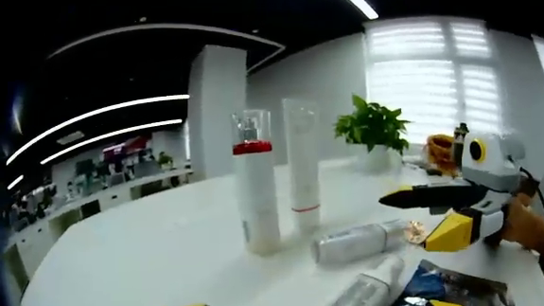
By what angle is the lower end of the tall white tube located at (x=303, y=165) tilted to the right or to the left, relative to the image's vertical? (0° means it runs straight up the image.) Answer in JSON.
{"direction": "right", "degrees": 4}
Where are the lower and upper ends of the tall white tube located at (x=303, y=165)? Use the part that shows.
(x=308, y=233) and (x=299, y=97)
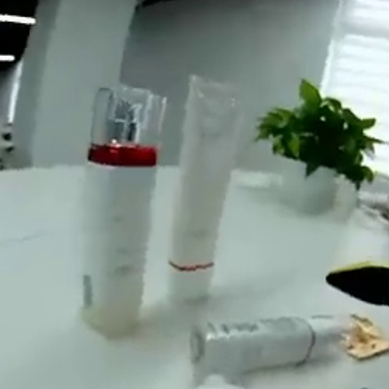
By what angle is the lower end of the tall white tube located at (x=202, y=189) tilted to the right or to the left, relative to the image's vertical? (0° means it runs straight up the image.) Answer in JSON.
{"direction": "left", "degrees": 8}
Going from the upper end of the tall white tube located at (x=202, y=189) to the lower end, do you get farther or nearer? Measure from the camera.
farther
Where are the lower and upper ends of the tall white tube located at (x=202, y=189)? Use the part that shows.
(x=187, y=300) and (x=219, y=79)
